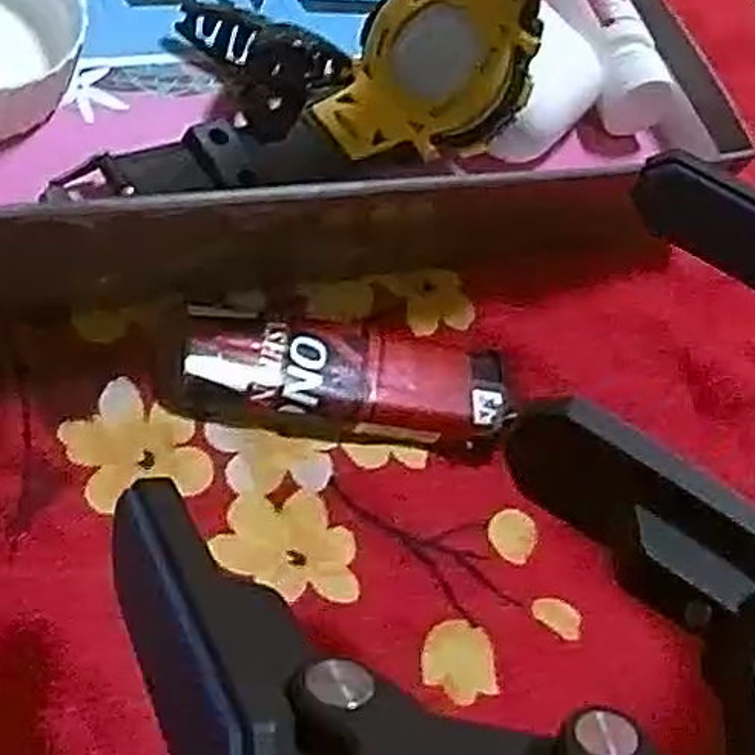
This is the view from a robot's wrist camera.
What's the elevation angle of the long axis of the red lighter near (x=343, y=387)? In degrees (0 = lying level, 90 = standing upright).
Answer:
2°.
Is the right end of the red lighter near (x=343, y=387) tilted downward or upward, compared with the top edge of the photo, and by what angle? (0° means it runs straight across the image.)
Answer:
Downward by 10°.
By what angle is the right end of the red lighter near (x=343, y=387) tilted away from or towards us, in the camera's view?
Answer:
Away from us by 26°.
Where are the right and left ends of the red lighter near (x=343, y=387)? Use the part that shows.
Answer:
(x=519, y=419) and (x=165, y=354)
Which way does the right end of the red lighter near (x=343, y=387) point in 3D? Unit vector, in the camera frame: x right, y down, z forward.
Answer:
x=0.88, y=0.17, z=0.45
